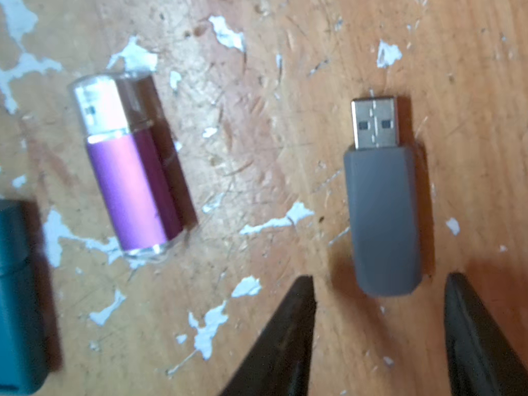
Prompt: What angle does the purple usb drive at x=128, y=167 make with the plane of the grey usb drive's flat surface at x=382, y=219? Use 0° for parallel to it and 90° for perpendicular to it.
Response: 2 degrees

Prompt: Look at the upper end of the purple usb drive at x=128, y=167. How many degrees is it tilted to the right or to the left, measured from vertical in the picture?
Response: left by 18 degrees

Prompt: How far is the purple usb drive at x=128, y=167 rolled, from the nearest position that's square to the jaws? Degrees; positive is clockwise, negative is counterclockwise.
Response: -16

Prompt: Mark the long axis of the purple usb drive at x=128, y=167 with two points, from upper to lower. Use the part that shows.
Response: x=97, y=74 and x=159, y=259

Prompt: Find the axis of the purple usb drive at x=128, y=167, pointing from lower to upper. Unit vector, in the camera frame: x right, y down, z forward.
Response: (-0.32, -0.91, -0.25)

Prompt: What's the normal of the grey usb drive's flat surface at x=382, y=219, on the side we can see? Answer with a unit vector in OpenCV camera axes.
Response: (-0.29, 0.39, -0.88)

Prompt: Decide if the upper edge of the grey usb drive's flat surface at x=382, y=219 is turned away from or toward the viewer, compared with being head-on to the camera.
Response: toward

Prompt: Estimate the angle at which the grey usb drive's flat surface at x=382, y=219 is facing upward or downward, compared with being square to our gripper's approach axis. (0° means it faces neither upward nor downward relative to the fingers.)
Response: up by 18 degrees

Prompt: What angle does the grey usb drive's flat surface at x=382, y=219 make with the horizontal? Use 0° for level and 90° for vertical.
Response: 3 degrees

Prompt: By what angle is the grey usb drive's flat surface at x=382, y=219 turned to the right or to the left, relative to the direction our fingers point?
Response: right by 1 degree

